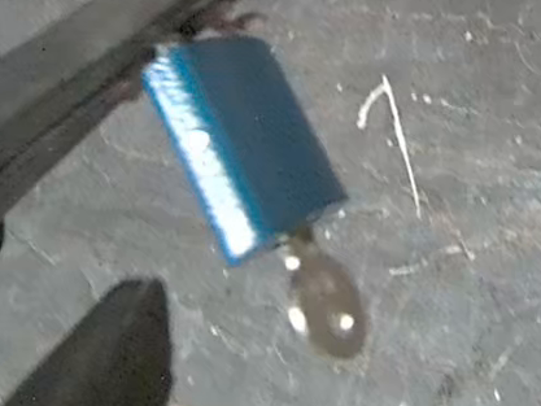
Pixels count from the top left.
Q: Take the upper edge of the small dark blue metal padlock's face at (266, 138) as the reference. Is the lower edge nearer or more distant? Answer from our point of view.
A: nearer
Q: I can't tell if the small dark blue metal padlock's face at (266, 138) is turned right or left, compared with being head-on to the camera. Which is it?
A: right
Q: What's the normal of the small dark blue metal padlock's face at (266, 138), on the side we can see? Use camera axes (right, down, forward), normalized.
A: x=0.58, y=-0.48, z=-0.66
